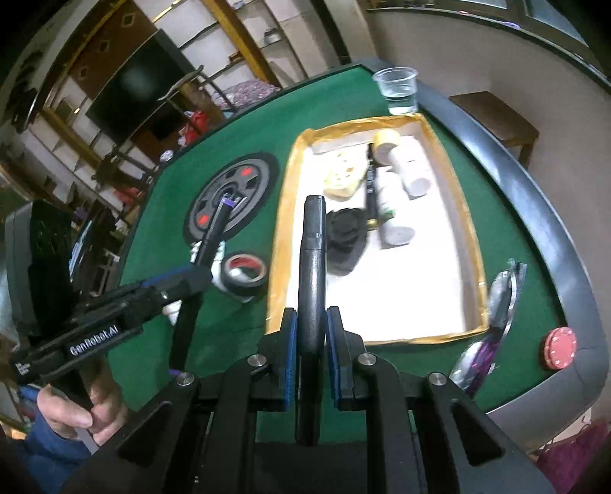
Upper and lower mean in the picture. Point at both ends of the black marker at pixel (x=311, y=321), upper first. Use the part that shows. (x=315, y=195) and (x=305, y=446)
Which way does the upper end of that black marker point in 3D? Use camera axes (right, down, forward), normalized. x=0.04, y=-0.93, z=0.37
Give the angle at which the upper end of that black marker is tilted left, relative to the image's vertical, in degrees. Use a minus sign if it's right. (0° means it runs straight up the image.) -2
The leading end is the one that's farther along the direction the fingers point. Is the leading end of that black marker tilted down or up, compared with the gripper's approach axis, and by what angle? 56 degrees up
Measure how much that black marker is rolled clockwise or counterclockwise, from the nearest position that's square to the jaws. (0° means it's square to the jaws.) 3 degrees clockwise
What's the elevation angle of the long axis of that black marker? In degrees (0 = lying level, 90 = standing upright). 9 degrees
